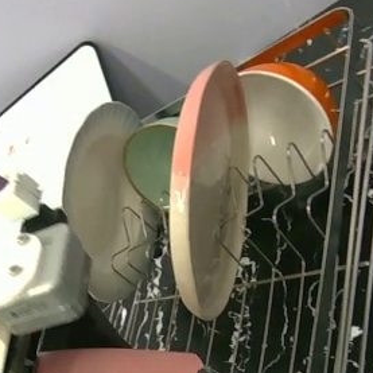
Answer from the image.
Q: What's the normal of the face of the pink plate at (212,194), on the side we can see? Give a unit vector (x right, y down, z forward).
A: [0.96, 0.00, -0.27]
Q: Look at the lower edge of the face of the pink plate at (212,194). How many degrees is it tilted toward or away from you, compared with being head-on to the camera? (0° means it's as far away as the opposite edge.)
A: 4° away from me
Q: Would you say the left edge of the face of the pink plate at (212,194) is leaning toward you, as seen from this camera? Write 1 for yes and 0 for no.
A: 1
